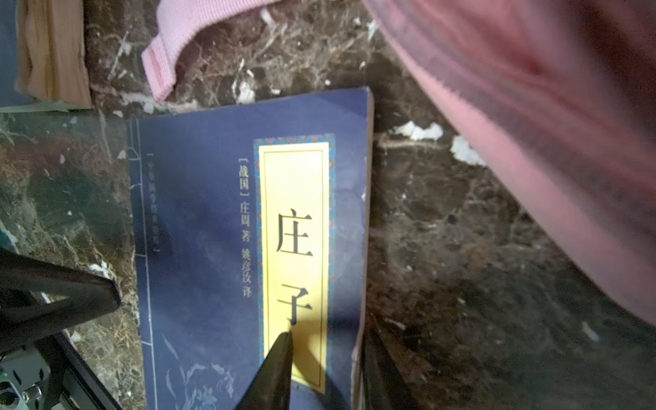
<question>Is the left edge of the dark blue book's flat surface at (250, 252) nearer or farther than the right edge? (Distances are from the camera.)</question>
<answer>Farther</answer>
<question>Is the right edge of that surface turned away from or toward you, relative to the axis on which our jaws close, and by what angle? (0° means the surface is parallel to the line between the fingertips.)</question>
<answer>Toward me by 23°</answer>
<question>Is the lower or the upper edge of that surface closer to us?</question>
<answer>The upper edge</answer>
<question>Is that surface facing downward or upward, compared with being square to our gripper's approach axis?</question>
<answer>Upward</answer>
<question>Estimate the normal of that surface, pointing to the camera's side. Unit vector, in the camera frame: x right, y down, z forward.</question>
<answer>(-0.37, 0.08, -0.93)</answer>
